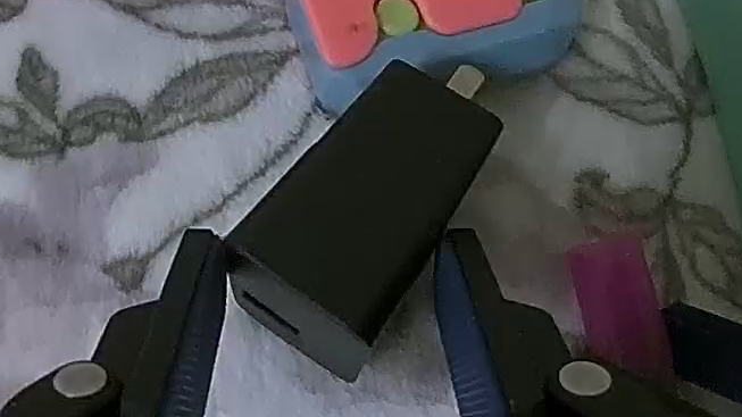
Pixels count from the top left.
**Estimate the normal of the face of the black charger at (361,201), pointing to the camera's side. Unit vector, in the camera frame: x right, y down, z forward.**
(0.15, -0.47, -0.87)

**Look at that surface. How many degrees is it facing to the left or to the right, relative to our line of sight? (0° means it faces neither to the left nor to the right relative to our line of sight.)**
Right by 9°

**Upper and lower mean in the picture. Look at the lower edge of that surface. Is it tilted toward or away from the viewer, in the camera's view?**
Toward

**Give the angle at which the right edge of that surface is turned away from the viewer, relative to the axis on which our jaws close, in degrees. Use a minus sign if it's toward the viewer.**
5

